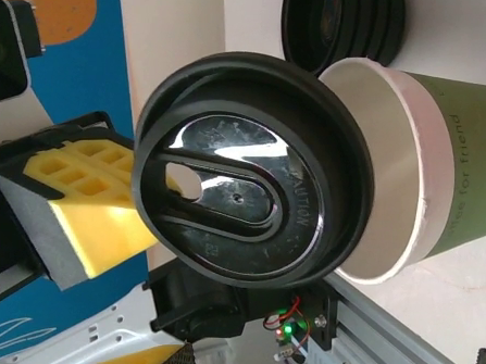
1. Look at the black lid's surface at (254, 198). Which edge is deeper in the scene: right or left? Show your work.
Normal (right, down, forward): (-0.54, 0.35, -0.77)
Result: Left
